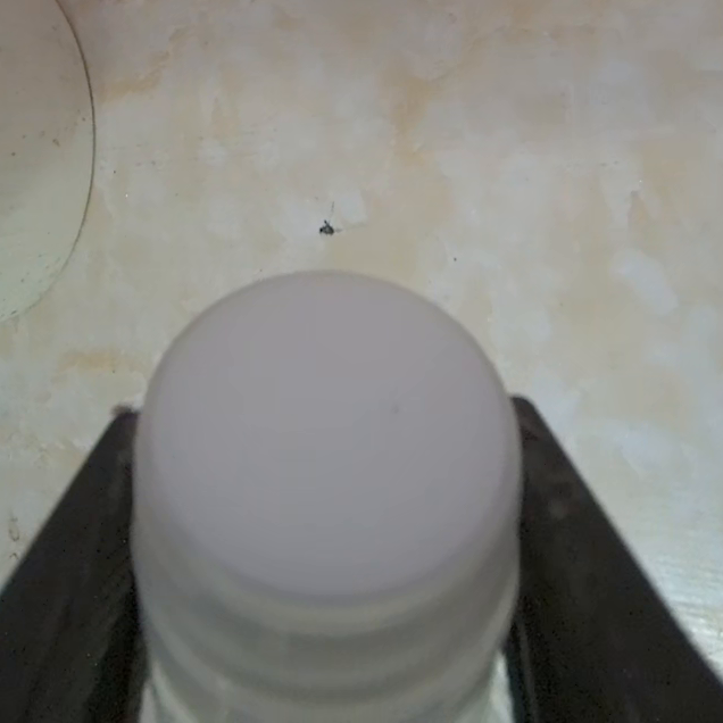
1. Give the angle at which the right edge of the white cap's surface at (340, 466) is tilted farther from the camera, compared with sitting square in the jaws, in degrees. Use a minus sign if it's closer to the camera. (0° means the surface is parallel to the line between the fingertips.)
0
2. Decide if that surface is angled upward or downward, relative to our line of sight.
up
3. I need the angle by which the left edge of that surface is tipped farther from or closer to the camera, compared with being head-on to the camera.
closer by 1°
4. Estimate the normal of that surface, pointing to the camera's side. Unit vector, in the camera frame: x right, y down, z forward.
(0.04, -0.55, -0.83)
